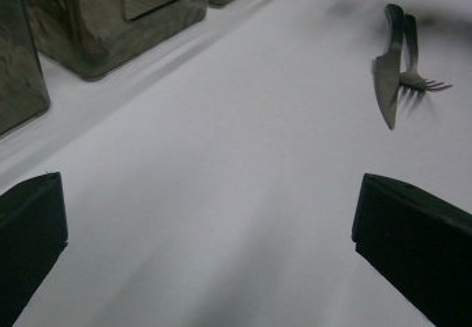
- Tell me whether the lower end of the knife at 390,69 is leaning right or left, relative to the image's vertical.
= left
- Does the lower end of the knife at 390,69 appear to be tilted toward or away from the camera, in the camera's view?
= toward
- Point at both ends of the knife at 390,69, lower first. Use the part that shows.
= 381,128 and 400,2
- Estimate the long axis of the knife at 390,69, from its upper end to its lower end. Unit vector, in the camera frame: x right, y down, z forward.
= x=-0.37, y=0.68, z=-0.64
